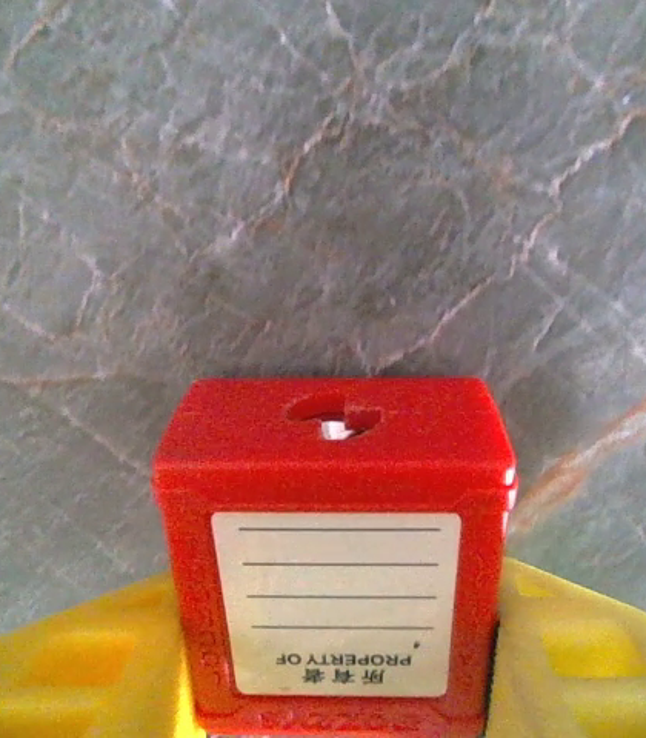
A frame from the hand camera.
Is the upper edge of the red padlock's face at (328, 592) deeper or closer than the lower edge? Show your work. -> Normal (right, down, forward): (-0.07, 0.36, -0.93)
Result: Closer
